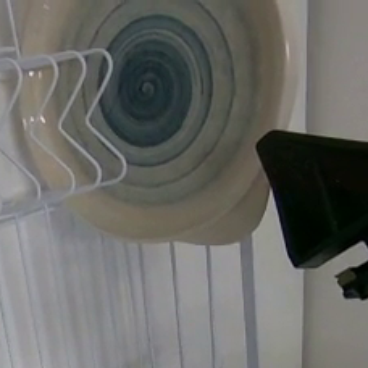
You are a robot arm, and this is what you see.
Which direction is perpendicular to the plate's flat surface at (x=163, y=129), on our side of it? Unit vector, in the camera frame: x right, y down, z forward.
(-0.54, 0.12, -0.84)

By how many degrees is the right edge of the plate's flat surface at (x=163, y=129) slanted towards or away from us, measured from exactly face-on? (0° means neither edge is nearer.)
34 deg towards us

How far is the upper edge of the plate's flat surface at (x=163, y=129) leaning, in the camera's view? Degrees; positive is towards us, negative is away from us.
5

